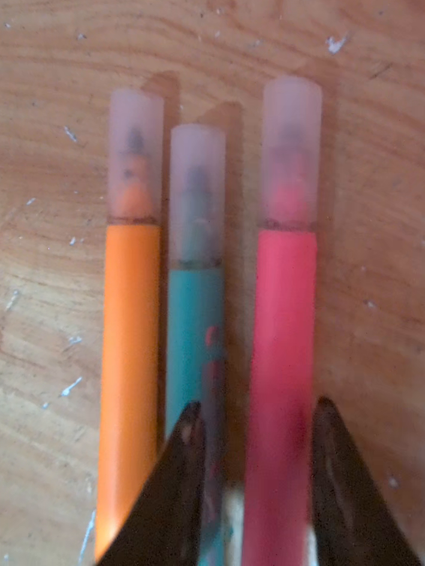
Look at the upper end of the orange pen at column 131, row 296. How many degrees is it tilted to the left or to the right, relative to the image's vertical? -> Right by 1°
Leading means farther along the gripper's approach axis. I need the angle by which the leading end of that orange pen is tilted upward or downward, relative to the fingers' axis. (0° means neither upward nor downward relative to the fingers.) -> Up by 56°
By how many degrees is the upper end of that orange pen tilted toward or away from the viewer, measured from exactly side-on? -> Toward by 7°
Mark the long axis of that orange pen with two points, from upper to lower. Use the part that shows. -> column 134, row 90 and column 127, row 554
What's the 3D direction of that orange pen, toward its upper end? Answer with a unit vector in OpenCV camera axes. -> [-0.01, -1.00, -0.08]
